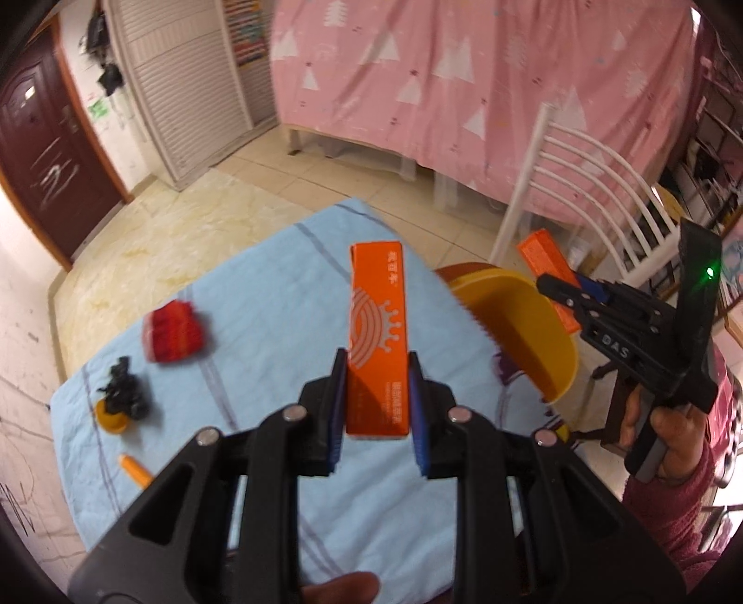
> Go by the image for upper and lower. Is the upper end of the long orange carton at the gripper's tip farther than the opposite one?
yes
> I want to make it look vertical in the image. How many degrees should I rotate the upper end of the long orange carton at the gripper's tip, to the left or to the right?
0 deg
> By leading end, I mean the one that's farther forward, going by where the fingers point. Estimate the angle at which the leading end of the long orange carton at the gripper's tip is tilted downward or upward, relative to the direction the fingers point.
44 deg up
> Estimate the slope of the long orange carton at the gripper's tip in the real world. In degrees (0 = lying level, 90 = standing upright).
3 deg
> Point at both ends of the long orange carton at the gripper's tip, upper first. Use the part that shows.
(378, 241) and (378, 437)
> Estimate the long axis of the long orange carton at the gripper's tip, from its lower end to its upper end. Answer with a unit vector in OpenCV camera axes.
(0.01, -0.88, 0.48)
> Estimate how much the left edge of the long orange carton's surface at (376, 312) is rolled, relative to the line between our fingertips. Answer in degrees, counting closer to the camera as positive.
-3
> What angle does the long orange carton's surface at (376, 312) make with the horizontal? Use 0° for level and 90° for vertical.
2 deg
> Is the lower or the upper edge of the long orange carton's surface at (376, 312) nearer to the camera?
lower
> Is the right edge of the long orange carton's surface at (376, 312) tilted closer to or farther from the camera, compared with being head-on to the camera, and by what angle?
2 deg closer
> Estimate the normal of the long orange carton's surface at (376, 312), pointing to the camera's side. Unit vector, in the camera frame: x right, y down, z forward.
(-0.05, -0.50, -0.86)
